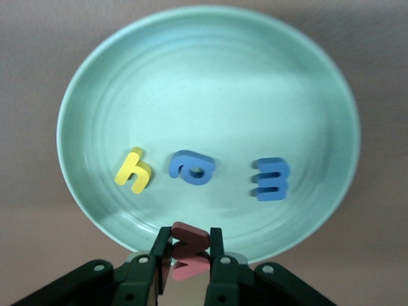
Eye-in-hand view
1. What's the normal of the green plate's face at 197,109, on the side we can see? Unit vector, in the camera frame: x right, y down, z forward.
(-0.02, 0.48, -0.88)
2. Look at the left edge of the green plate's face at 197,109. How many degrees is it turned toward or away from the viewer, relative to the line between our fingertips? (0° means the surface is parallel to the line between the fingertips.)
1 deg away from the viewer
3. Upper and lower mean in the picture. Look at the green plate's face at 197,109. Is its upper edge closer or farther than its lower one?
closer
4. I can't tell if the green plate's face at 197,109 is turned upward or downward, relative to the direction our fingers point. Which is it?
downward
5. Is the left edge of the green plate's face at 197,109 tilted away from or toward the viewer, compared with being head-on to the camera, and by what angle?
2 deg away from the viewer
